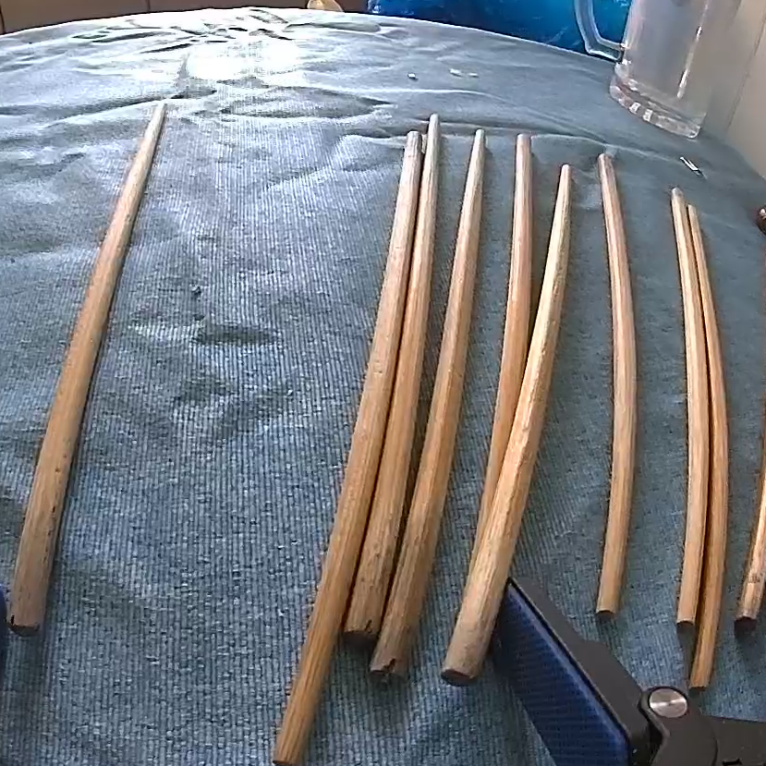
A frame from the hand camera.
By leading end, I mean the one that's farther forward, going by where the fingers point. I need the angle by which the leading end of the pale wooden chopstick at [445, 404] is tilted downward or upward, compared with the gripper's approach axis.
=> Up by 40 deg.
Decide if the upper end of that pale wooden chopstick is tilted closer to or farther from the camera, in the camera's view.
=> Farther.
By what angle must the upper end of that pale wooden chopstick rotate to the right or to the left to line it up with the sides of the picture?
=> Turn it left by 9 deg.
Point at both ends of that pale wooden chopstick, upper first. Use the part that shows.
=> [475, 130] and [385, 675]
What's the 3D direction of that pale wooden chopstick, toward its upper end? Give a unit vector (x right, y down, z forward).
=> x=0.20, y=-0.73, z=0.65
